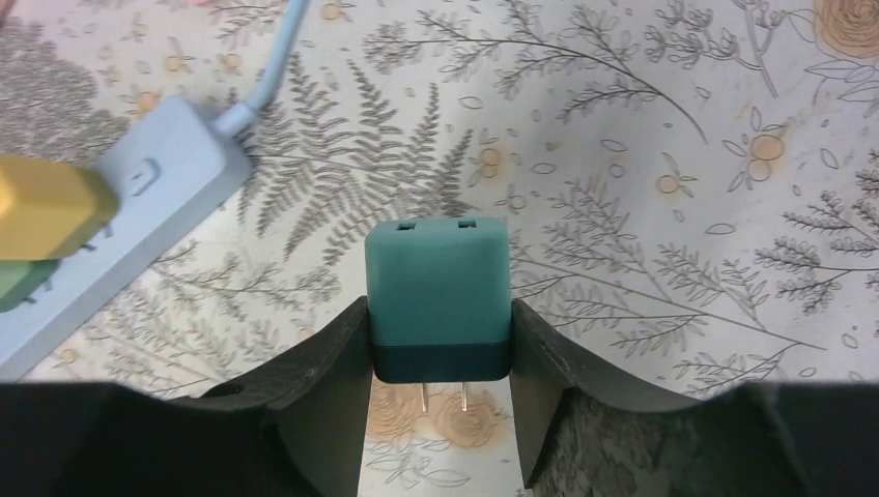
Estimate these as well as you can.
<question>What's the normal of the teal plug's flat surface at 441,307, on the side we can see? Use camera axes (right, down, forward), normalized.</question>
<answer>x=-0.03, y=0.24, z=-0.97</answer>
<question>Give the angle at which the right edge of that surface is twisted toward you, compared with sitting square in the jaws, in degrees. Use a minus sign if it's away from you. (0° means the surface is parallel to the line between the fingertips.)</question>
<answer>1</answer>
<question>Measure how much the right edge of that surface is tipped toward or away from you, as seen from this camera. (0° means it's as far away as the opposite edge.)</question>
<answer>toward by 1°</answer>
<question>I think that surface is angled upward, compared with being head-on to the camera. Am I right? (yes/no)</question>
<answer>no</answer>
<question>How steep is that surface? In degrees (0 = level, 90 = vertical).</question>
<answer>15°</answer>
